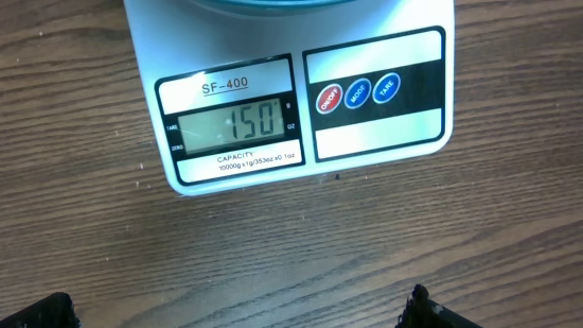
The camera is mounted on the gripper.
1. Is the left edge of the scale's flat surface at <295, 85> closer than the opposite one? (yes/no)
yes
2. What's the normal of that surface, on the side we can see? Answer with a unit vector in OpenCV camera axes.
[0.14, 0.24, -0.96]
